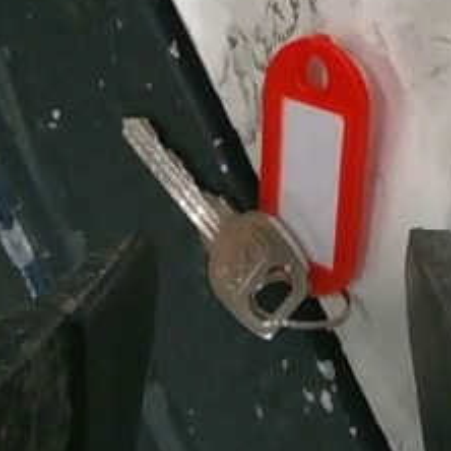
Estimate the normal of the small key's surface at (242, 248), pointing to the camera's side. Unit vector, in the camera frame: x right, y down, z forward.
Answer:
[-0.64, 0.22, -0.74]
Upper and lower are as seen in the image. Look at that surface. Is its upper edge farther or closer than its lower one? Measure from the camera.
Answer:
Closer
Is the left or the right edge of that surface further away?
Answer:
Left
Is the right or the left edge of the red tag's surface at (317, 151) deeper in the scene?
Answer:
Left
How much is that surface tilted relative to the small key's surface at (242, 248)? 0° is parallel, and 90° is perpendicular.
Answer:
8°
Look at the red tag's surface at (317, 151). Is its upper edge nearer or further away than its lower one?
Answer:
Nearer
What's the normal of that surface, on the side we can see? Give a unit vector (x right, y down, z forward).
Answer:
[-0.63, 0.35, -0.69]
